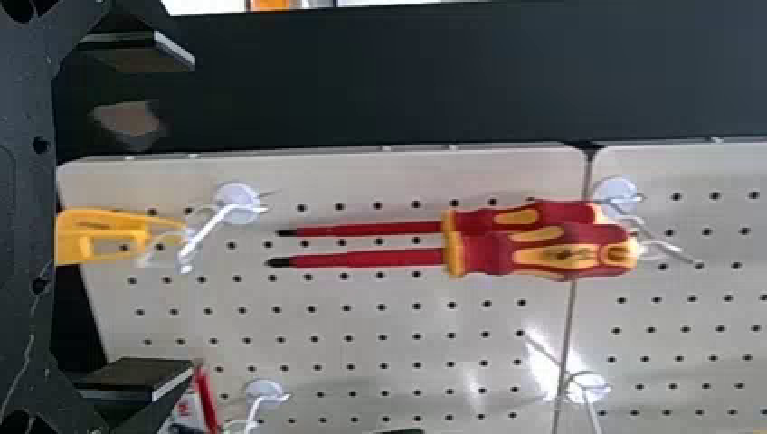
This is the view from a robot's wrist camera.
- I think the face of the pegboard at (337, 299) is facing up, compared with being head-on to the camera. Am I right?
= No
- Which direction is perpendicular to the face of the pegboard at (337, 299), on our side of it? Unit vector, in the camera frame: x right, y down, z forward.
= [0.00, 0.29, -0.96]
